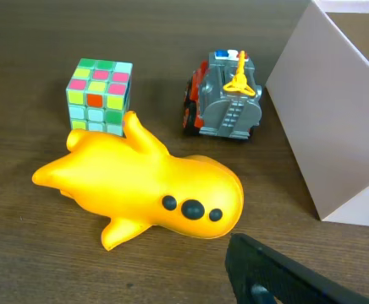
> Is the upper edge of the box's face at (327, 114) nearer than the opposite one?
no
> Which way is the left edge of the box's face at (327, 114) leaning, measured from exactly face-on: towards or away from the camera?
away
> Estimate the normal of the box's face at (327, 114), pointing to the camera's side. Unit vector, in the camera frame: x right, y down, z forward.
[-0.98, -0.07, -0.18]
